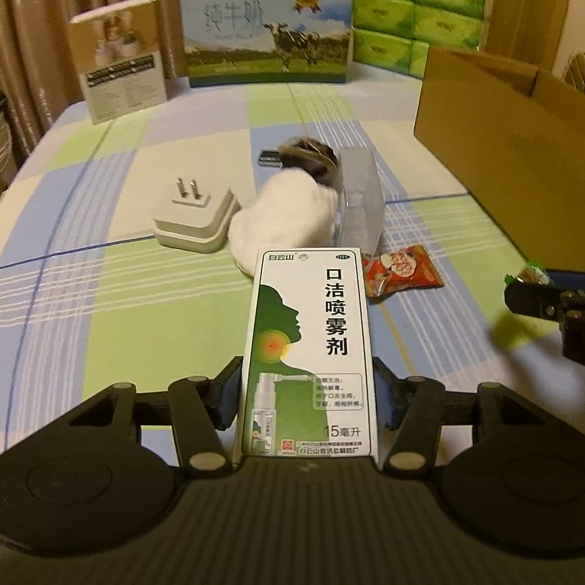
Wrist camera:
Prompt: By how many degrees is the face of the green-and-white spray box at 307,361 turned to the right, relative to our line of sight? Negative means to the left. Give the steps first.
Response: Normal (right, down, forward): x=-0.08, y=-0.60, z=-0.79
Result: -3

